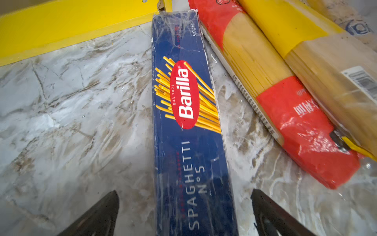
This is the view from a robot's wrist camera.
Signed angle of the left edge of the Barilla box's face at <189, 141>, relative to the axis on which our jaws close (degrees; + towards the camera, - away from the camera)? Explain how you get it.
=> Normal (right, down, forward): (-0.04, -0.37, -0.93)
Line between the fingertips: (1.00, 0.00, 0.03)
Result: -4
